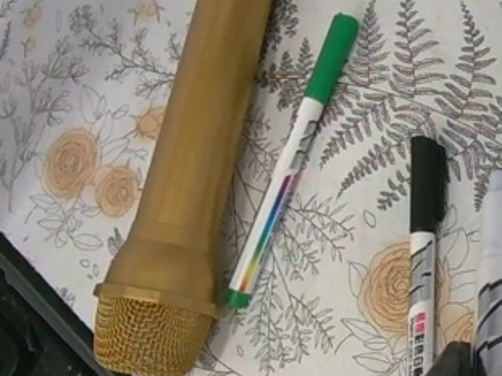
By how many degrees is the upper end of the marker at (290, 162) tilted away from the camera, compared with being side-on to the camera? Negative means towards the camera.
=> 8
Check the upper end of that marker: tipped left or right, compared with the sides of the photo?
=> Right.
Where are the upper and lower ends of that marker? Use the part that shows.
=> (349, 16) and (232, 308)
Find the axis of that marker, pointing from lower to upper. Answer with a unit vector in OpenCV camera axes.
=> (0.37, -0.93, 0.08)
